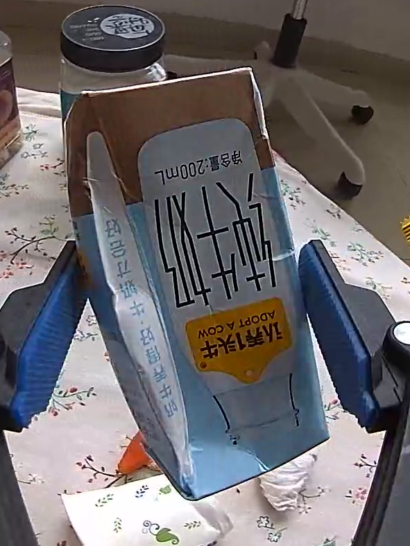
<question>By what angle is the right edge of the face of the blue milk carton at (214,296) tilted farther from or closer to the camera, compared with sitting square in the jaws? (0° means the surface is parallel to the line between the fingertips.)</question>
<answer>Farther by 12°</answer>
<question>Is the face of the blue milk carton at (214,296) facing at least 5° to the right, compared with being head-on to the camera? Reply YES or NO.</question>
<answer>YES</answer>
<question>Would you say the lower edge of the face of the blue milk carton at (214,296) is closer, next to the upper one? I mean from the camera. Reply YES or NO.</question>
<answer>NO</answer>
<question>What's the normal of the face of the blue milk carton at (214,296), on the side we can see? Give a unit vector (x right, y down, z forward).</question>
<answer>x=0.24, y=0.13, z=-0.96</answer>
